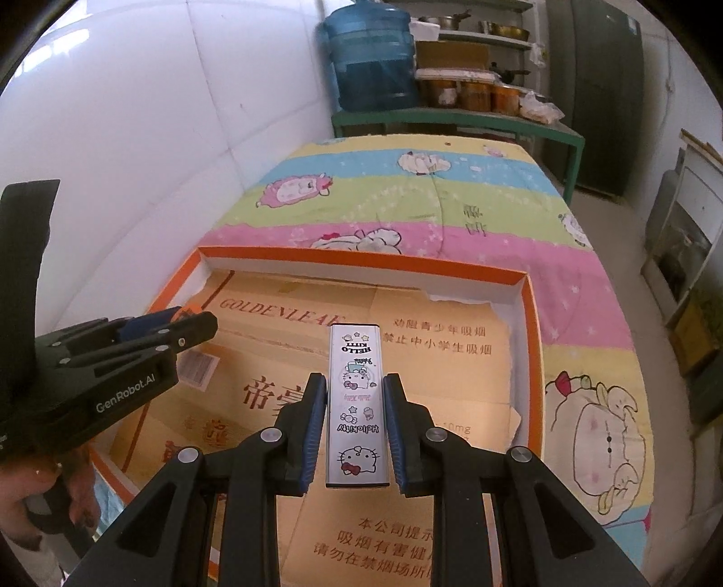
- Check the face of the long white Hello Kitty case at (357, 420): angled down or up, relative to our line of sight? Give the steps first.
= Normal (right, down, forward): [-0.01, -0.67, -0.74]
Result: up
